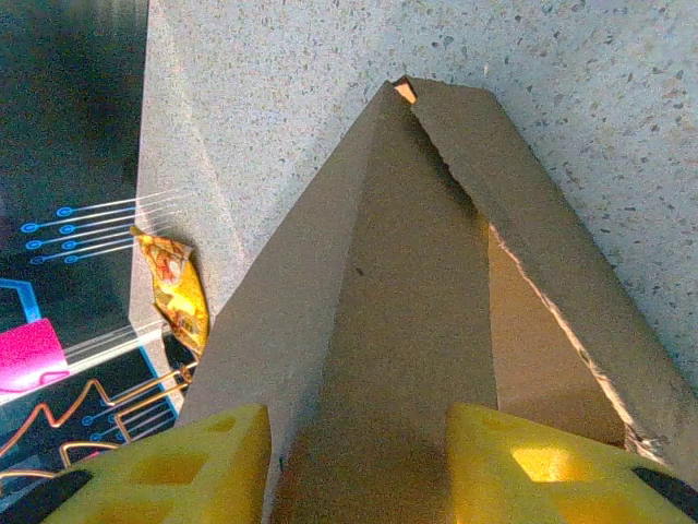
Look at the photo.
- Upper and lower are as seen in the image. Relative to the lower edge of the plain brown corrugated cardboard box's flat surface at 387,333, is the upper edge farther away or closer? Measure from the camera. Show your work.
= Normal (right, down, forward): (0.51, -0.45, -0.73)
Result: Farther away.
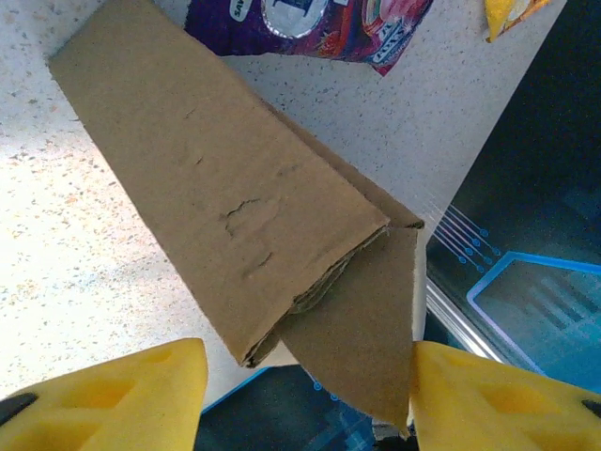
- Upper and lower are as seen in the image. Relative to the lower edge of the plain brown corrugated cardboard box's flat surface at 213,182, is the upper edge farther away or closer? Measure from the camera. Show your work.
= Normal (right, down, forward): (-0.33, -0.28, -0.90)
Result: Farther away.
